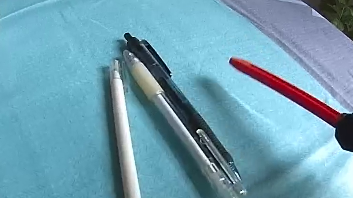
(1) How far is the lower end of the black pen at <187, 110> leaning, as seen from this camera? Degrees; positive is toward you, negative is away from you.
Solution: 38
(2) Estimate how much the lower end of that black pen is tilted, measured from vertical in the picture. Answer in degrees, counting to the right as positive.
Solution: 36
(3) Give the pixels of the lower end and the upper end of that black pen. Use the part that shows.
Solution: <244, 192> and <128, 31>
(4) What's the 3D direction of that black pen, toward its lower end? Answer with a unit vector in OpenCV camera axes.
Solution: [0.47, 0.66, -0.59]
